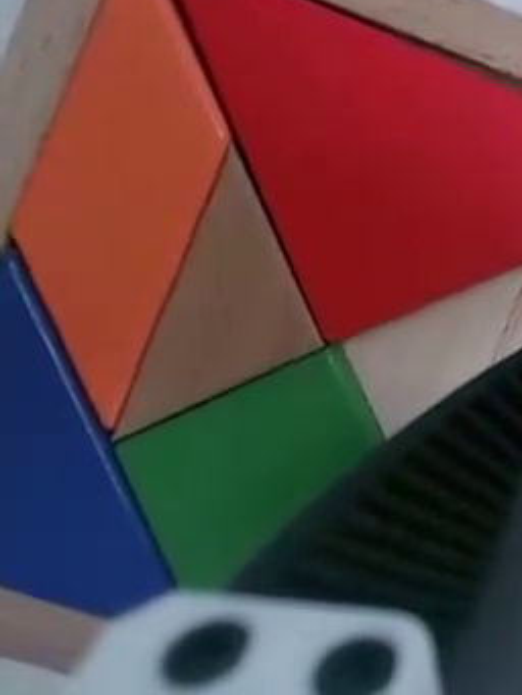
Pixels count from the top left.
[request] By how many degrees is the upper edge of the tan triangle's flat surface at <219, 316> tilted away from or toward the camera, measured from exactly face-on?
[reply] 7 deg toward
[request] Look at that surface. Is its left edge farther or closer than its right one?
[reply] farther
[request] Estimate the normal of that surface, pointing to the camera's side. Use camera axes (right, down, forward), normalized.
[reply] x=-0.28, y=0.14, z=-0.95
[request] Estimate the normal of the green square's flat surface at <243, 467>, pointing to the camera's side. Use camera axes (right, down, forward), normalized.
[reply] x=-0.27, y=0.13, z=-0.95
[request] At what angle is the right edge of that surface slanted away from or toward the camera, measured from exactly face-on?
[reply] 16 deg toward
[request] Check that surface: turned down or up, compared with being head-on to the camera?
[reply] down
